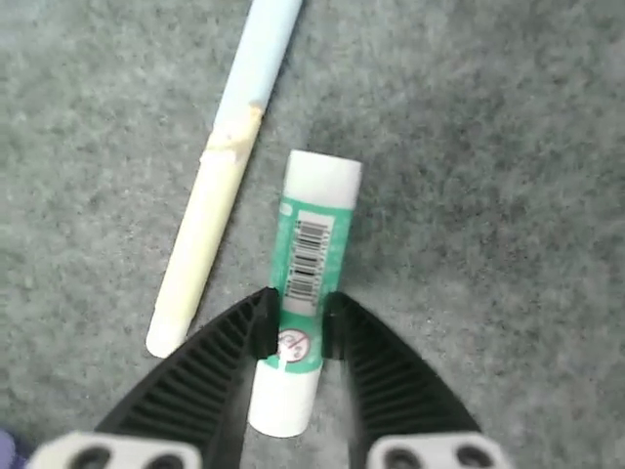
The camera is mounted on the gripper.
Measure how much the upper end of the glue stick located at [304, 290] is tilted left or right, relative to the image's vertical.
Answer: 8 deg right.
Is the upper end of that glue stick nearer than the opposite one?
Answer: Yes.
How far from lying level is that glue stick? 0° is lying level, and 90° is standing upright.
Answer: 7 deg.
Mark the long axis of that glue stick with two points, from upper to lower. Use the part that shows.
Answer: [324, 154] and [282, 438]
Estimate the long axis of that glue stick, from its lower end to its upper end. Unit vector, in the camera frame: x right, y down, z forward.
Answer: x=0.14, y=-0.95, z=-0.28
